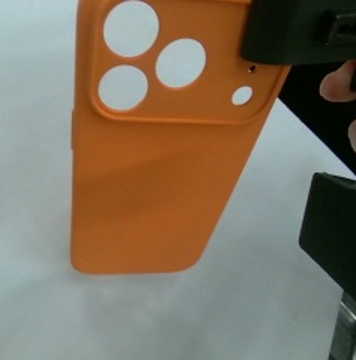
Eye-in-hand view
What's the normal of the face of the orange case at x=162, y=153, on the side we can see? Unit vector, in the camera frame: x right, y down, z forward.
(0.24, 0.69, -0.68)

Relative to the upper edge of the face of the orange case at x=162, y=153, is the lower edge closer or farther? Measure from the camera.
farther

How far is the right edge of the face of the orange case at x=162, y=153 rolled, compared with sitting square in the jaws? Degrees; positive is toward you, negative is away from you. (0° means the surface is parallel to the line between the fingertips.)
-6

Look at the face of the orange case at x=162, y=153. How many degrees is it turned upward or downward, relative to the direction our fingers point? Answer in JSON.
{"direction": "down", "degrees": 27}

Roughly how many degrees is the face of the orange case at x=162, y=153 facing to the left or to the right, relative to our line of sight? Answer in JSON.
{"direction": "right", "degrees": 16}

